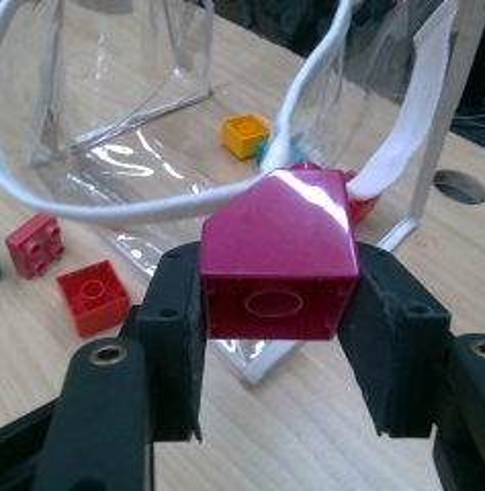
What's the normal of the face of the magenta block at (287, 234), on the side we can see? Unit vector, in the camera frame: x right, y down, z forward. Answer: x=0.00, y=-0.51, z=-0.86
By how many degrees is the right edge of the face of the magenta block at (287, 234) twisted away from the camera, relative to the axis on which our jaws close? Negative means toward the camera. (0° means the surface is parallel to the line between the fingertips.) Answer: -1
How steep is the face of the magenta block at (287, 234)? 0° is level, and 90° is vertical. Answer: 15°.
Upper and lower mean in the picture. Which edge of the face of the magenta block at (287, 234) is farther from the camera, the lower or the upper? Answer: Upper.
